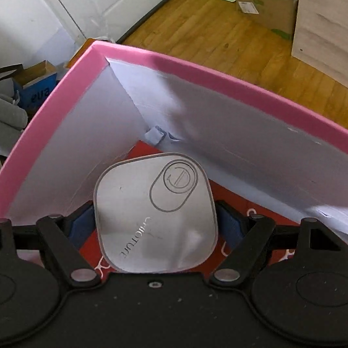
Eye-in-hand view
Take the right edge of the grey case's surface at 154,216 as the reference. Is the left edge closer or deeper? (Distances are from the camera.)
deeper
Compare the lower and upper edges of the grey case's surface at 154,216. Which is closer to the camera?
lower
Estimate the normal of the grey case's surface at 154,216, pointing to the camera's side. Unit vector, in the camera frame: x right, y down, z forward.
(-0.08, -0.32, -0.94)
